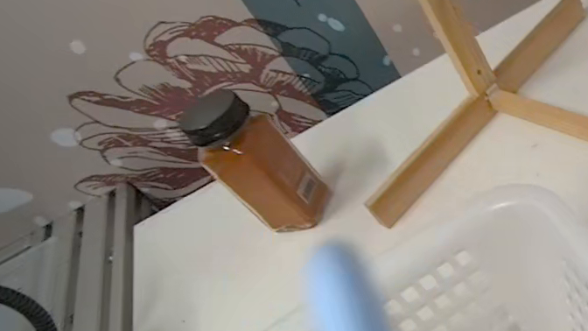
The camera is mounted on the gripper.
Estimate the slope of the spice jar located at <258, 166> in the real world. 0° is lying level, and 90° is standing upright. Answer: 87°
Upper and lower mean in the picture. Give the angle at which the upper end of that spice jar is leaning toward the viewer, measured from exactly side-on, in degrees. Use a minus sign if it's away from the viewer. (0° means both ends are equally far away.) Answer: 26
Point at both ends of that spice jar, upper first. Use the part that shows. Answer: <196, 101> and <315, 224>
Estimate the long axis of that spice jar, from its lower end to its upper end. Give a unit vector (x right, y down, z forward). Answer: x=-0.57, y=-0.68, z=-0.46
